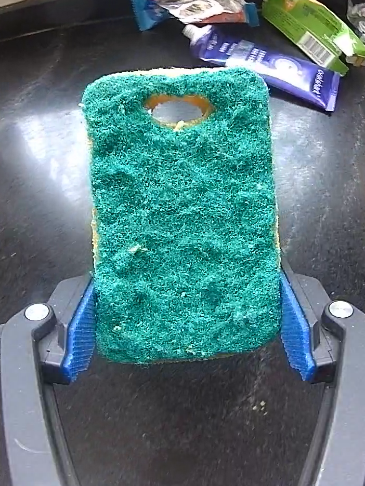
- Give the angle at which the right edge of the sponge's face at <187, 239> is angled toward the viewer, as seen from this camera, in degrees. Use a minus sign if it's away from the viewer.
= -5
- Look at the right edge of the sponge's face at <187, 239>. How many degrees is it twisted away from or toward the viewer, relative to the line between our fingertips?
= 3° away from the viewer
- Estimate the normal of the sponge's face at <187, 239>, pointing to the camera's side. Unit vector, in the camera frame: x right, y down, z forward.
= (0.07, 0.02, -1.00)
